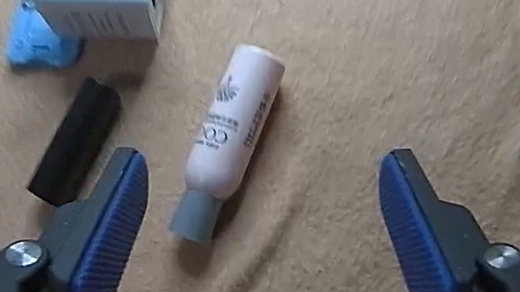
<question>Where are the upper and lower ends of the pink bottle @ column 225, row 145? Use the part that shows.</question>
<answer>column 264, row 49 and column 186, row 242</answer>
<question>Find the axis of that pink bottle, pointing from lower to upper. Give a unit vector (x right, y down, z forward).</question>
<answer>(0.36, -0.93, 0.10)</answer>
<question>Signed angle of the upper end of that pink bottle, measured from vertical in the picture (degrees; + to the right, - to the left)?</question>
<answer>22</answer>
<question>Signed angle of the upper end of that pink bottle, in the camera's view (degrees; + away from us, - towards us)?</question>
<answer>5</answer>
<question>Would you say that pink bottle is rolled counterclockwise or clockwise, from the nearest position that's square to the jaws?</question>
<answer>CW</answer>
